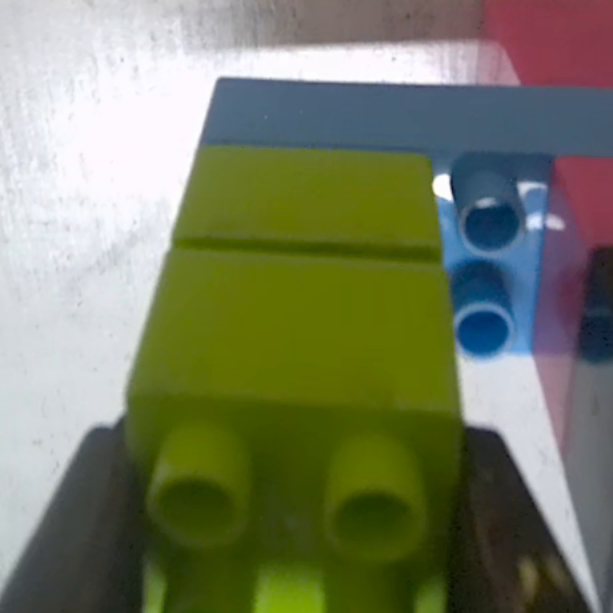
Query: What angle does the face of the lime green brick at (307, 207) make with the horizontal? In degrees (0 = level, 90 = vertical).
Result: 87°
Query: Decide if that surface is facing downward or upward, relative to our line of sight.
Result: up
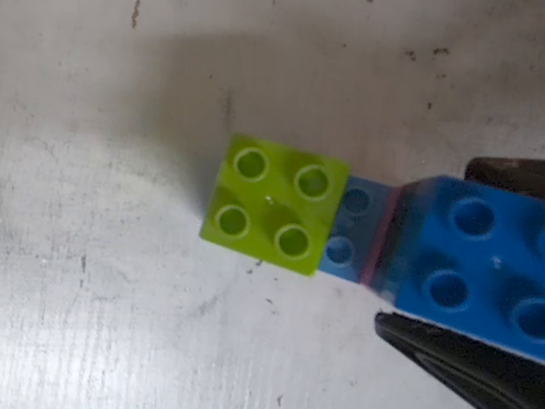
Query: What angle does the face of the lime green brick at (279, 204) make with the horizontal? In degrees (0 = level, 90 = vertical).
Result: 35°
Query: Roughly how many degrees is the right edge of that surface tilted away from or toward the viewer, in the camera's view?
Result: away by 5°
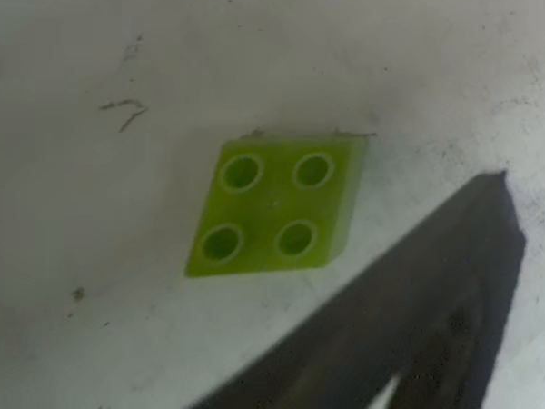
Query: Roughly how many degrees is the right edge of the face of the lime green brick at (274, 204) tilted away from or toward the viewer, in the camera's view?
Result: toward by 15°
